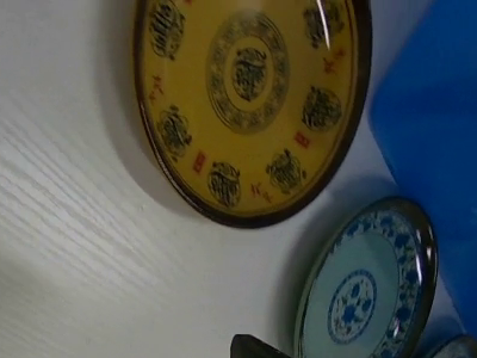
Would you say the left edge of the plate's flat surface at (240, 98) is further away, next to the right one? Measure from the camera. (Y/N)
N
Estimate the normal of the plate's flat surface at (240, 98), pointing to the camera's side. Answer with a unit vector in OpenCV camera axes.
[0.69, 0.06, -0.72]
